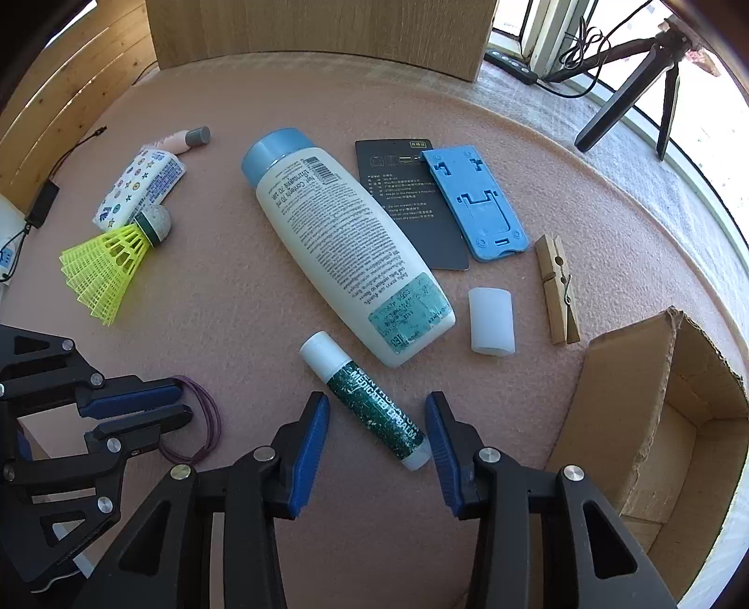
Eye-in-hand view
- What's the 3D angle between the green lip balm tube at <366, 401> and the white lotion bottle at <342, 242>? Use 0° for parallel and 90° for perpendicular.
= 8 degrees
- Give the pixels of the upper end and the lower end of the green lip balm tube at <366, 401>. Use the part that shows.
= <308, 338> and <426, 462>
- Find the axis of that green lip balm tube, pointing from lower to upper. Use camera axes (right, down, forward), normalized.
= x=-0.69, y=-0.69, z=0.23
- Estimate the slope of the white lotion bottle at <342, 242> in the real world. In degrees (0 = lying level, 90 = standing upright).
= 5 degrees
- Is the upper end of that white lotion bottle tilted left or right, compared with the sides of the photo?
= Left
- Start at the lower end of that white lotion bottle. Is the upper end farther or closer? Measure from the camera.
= Farther
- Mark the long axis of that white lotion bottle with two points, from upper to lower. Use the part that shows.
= <258, 140> and <424, 349>
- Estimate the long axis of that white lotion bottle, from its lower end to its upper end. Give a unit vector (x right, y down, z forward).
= x=-0.60, y=-0.78, z=0.17
